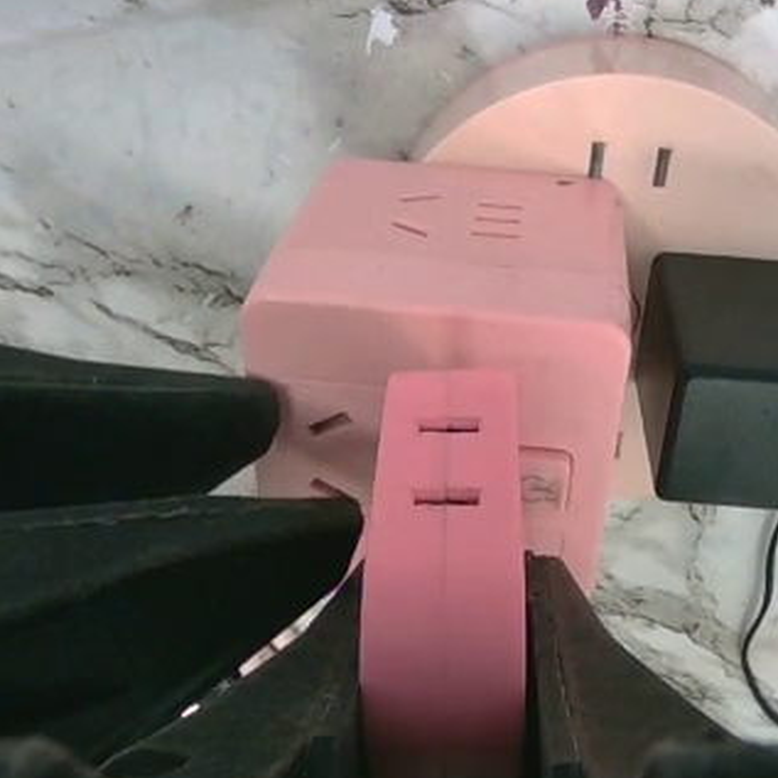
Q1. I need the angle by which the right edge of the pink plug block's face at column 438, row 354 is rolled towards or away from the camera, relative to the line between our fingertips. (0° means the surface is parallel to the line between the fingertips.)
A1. towards by 2 degrees

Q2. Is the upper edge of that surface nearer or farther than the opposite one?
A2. nearer

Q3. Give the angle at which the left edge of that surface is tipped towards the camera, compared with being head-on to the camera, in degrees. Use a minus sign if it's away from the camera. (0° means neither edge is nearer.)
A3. -6

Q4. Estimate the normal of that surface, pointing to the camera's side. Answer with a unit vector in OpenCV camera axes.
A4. [-0.14, 0.49, -0.86]

